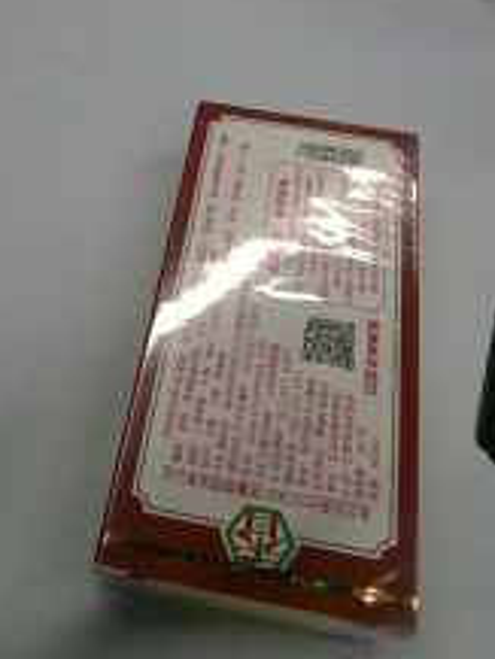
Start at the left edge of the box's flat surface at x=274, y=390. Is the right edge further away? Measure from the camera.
yes
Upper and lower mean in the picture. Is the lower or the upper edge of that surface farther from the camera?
the upper edge
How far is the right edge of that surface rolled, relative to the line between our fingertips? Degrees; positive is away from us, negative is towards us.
-1
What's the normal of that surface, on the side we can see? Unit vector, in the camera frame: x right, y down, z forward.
[0.14, -0.43, -0.89]
